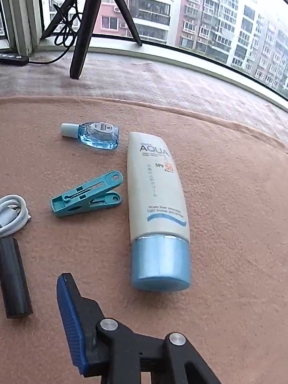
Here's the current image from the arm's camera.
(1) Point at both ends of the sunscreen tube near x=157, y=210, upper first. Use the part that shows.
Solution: x=143, y=129 and x=160, y=291
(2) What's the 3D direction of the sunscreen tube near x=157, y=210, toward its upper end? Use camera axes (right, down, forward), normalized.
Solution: (-0.07, -0.77, 0.63)
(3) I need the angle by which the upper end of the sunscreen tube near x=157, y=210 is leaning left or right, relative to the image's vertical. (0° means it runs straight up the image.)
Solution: 6 deg left
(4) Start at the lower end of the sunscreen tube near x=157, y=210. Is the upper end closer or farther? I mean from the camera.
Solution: farther
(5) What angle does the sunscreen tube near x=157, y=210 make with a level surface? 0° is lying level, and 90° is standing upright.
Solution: 2 deg
